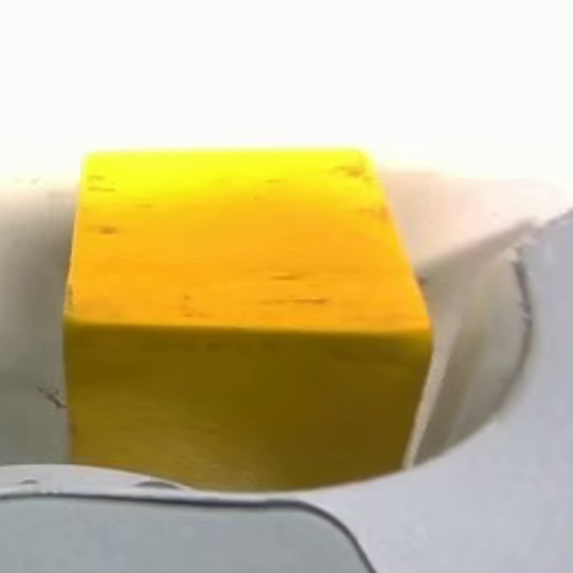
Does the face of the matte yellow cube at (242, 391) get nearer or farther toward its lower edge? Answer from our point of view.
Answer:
Farther.
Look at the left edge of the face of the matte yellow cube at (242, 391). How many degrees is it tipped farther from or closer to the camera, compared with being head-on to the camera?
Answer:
0°.
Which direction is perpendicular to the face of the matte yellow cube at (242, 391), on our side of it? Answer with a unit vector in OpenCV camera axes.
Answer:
[0.05, 0.56, -0.83]
